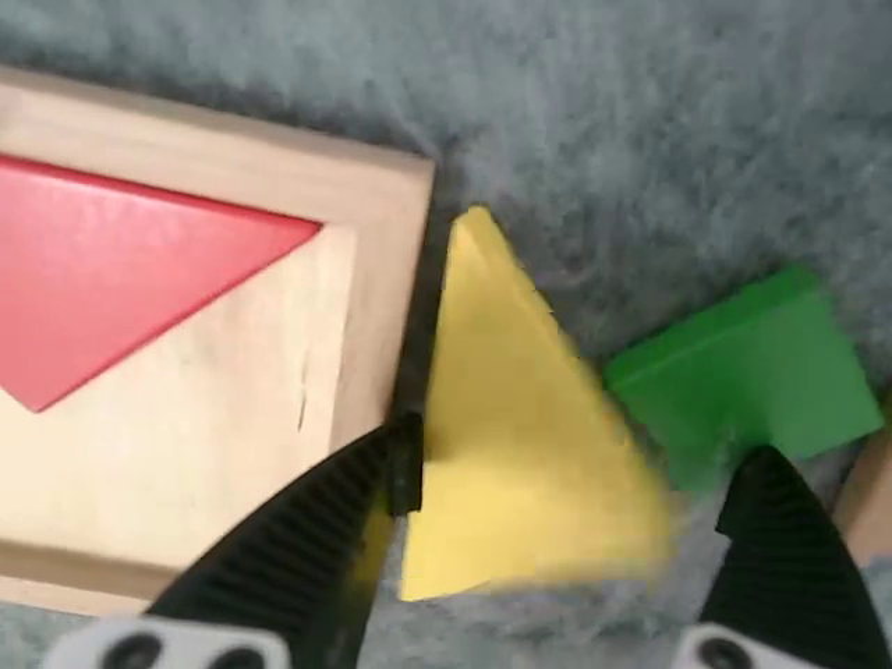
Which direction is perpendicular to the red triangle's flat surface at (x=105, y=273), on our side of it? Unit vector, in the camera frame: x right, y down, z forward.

[-0.05, 0.59, -0.80]

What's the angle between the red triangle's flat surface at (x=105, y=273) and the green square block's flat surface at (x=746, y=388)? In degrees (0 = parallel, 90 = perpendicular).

2°

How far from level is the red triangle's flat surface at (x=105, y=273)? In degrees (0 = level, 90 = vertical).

2°

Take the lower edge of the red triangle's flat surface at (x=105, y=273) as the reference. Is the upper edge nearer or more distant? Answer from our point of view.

Nearer

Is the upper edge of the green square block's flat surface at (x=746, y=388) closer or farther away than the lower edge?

Closer

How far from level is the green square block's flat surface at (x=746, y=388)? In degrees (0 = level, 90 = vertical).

3°

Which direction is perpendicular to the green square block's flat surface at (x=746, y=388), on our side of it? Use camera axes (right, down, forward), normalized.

[-0.09, 0.59, -0.80]

